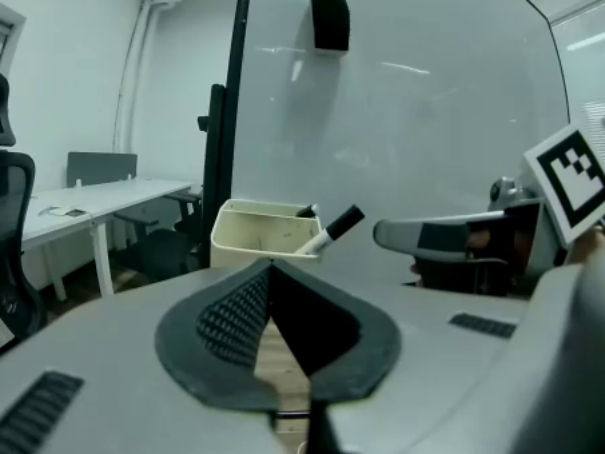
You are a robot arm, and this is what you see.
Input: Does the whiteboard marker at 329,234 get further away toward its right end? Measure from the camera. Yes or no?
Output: No
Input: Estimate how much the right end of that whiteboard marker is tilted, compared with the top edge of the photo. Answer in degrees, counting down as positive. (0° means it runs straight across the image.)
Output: -37
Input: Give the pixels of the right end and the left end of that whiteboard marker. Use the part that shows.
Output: 360,211 and 298,257
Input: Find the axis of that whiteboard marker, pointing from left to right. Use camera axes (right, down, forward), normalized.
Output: (0.77, -0.58, -0.25)
